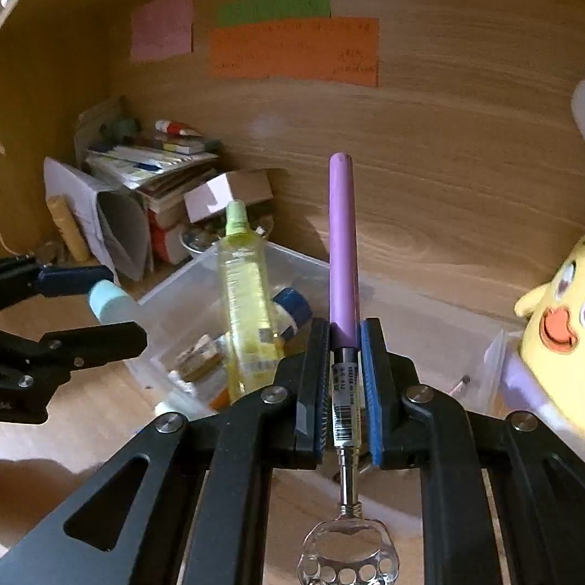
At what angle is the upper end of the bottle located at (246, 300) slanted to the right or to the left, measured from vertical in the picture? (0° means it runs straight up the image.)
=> 6 degrees left
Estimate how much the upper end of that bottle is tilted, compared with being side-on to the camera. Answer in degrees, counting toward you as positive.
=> -32
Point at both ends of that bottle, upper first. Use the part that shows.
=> (239, 200) and (258, 400)
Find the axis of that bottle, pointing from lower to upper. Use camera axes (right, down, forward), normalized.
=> (-0.15, -0.86, 0.49)
